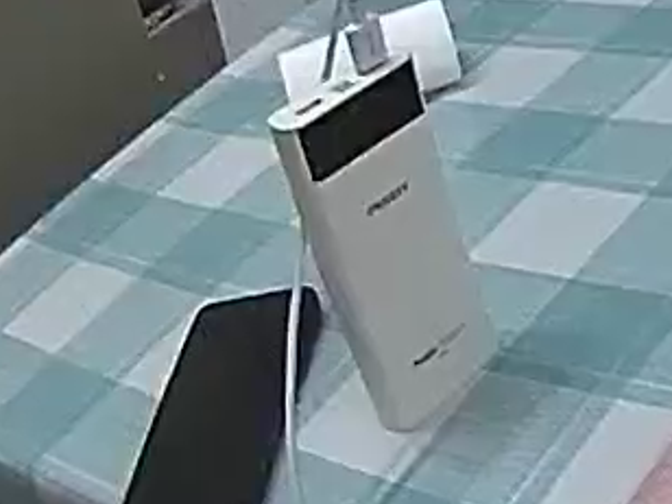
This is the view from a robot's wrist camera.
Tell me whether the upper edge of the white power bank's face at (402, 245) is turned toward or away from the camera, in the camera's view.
Toward
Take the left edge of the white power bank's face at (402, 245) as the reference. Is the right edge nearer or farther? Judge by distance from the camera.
Farther
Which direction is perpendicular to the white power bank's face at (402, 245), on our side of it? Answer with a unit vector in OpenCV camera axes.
x=0.53, y=0.22, z=-0.82
